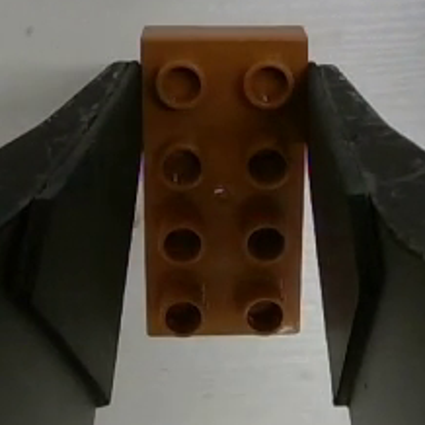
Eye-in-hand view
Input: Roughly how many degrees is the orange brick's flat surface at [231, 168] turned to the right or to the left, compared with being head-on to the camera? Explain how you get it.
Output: Normal (right, down, forward): (-0.03, 0.46, -0.88)
Result: To the left by 1 degree
